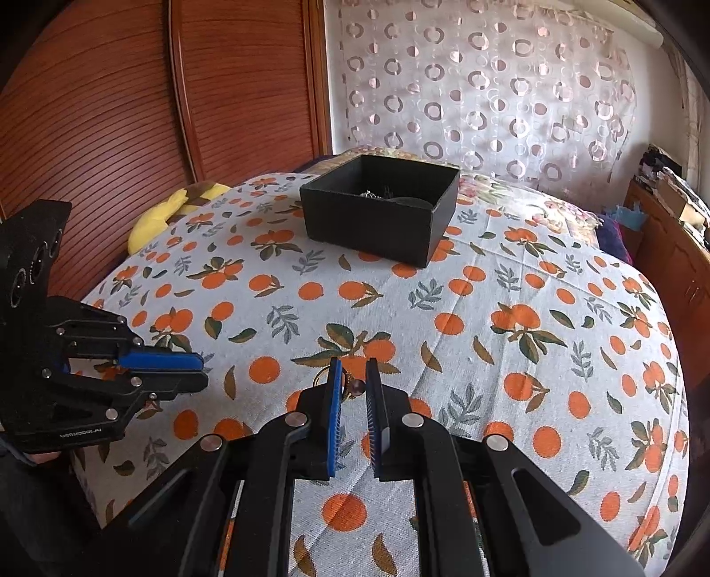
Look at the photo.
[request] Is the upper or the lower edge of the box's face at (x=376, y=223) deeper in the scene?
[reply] the lower edge
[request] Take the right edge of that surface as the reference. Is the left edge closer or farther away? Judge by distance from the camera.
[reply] farther away
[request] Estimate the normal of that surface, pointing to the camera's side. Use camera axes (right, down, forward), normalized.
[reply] [-0.48, 0.62, -0.62]
